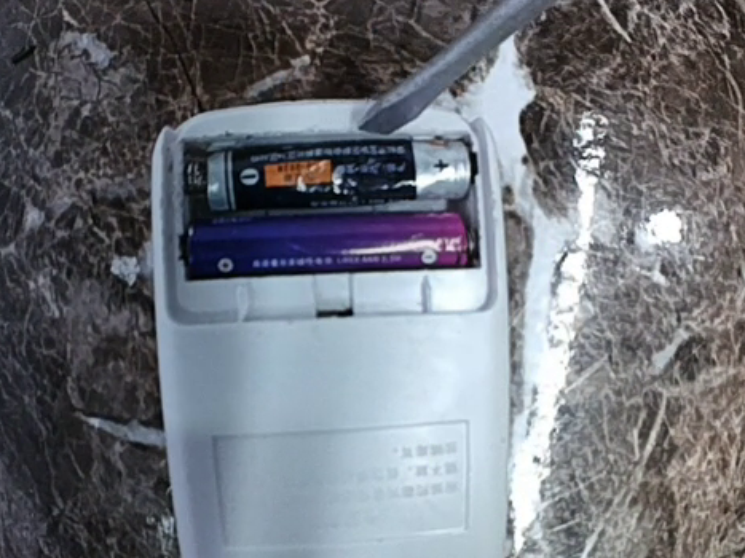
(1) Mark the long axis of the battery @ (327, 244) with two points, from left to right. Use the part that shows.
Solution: (185, 251) and (469, 240)
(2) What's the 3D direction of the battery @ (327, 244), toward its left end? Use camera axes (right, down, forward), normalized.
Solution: x=-0.99, y=0.04, z=-0.14
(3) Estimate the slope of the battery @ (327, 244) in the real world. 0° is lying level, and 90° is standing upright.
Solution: 7 degrees.
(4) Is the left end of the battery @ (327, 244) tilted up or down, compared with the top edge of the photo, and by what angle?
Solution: Down by 2 degrees.
